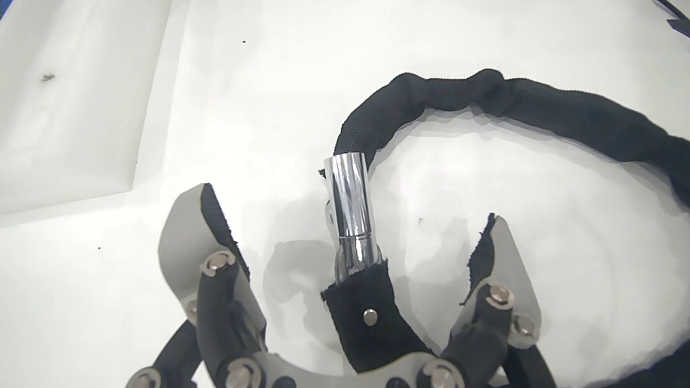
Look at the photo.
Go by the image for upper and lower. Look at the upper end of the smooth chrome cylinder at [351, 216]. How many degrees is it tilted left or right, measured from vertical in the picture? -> left by 7°
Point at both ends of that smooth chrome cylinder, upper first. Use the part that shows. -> [343, 153] and [359, 280]
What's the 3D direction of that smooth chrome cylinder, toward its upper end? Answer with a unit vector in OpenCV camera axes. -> [-0.12, -0.98, 0.14]
